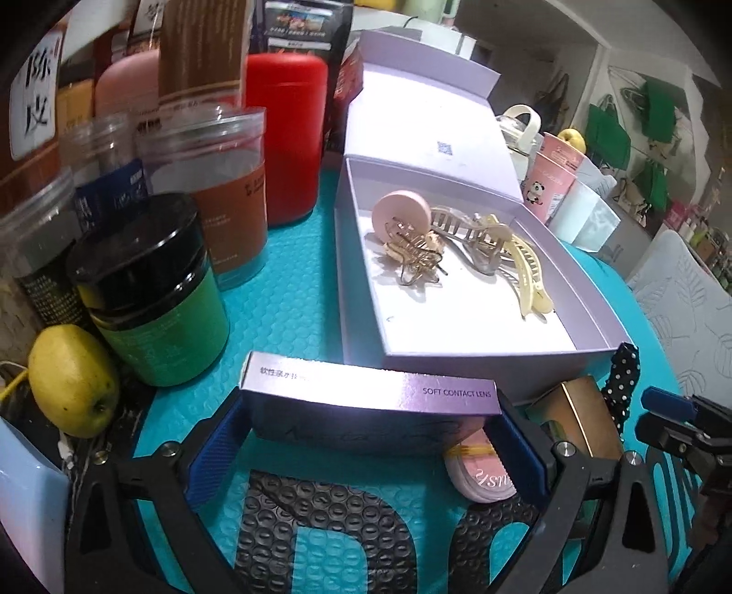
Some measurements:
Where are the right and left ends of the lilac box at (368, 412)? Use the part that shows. (500, 415) and (237, 394)
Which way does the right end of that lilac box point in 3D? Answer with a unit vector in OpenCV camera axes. (0.98, 0.14, 0.11)
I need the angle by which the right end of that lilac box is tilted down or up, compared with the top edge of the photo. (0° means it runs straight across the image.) down by 5 deg
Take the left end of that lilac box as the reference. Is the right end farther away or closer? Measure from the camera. farther away
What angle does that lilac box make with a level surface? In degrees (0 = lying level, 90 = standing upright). 2 deg
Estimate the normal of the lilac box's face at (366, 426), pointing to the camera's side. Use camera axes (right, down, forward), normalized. (-0.02, 0.68, -0.73)
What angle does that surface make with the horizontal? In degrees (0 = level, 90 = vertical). 89 deg
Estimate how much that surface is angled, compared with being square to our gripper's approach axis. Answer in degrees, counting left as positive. 2
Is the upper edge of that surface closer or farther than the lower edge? closer
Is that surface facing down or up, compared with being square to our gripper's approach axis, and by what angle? down by 30 deg
